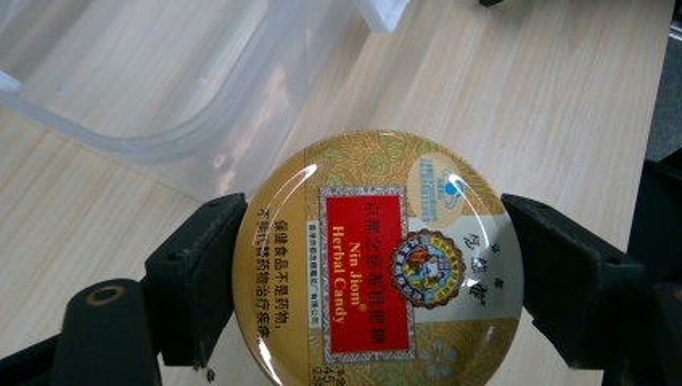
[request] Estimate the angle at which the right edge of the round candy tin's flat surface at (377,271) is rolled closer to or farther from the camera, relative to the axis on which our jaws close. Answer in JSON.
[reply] {"direction": "farther", "degrees": 2}
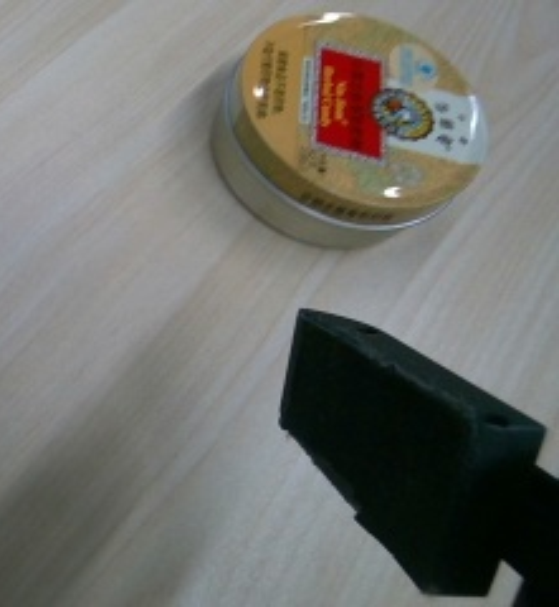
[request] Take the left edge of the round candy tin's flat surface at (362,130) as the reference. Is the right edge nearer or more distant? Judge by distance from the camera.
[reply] more distant
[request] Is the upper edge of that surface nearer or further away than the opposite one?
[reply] further away
